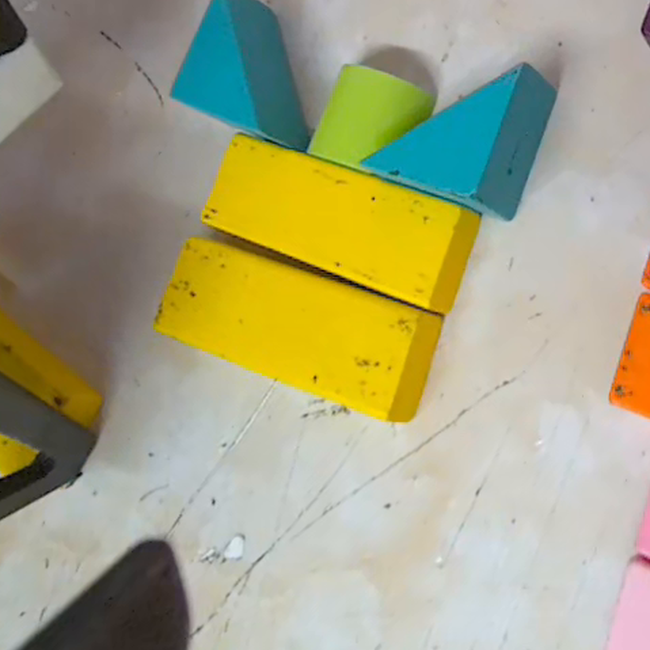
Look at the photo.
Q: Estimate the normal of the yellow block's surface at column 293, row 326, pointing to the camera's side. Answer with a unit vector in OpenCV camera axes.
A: (-0.53, -0.15, -0.83)
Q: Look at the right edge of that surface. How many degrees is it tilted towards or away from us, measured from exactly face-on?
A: towards us by 34 degrees
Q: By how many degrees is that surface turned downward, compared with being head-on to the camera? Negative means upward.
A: -11
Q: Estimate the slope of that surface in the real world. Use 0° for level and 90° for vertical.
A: 1 degree
